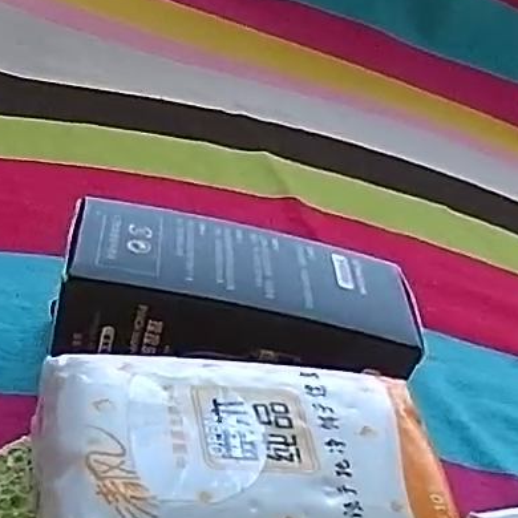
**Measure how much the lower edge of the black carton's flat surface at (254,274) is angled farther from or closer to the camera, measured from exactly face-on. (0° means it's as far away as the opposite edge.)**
Closer by 55 degrees

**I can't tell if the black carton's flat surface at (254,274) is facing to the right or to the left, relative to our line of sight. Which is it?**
Right

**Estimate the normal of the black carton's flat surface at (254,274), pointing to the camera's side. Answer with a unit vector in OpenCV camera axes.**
[0.30, -0.79, -0.53]

